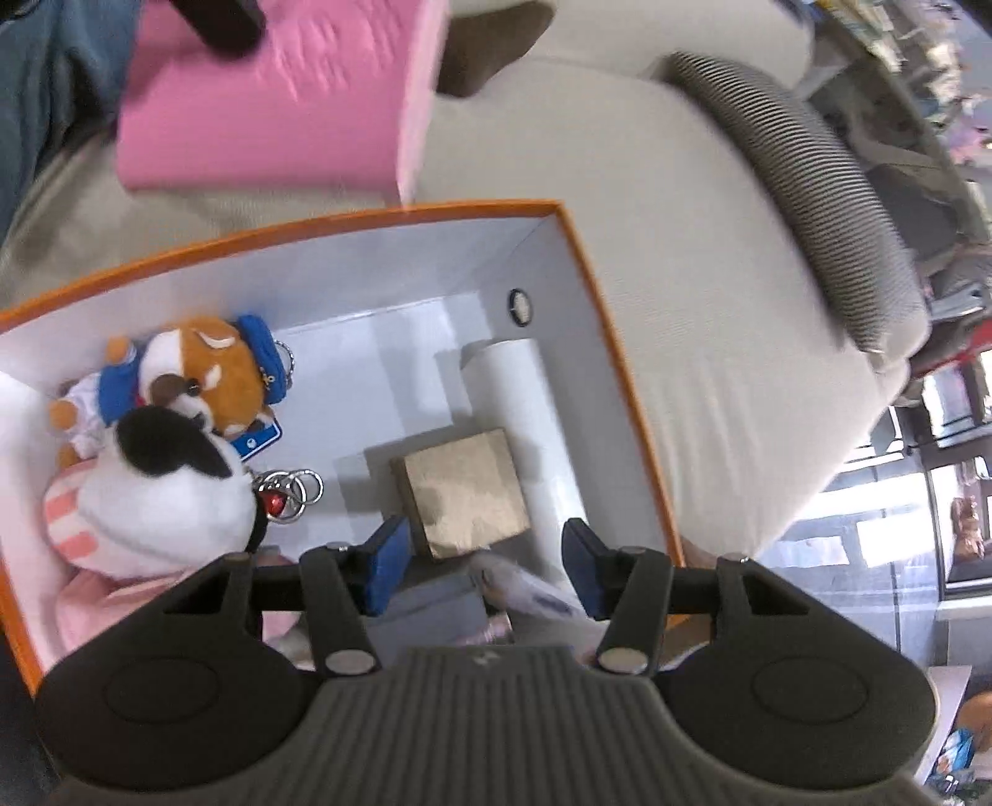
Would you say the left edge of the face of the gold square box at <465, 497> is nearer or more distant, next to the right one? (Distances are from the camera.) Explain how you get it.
Normal (right, down, forward): [0.31, -0.31, -0.90]
Result: Nearer

